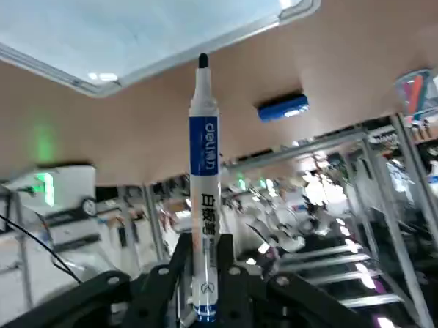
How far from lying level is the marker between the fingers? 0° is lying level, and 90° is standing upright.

70 deg

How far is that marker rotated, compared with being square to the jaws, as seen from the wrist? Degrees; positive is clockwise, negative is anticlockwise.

0

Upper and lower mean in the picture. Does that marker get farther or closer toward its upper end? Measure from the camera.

closer

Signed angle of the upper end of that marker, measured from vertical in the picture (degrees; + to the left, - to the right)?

1

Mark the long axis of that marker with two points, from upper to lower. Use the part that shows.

(203, 53) and (206, 322)

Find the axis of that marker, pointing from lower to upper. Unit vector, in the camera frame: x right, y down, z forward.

[-0.01, -0.99, -0.14]

